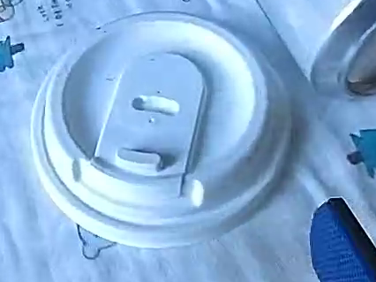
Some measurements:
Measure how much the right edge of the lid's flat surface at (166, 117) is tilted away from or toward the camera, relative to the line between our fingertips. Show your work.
Normal (right, down, forward): [0.02, -0.49, -0.87]
Line between the fingertips: [0.99, 0.00, 0.10]
Result: 4 deg toward the camera
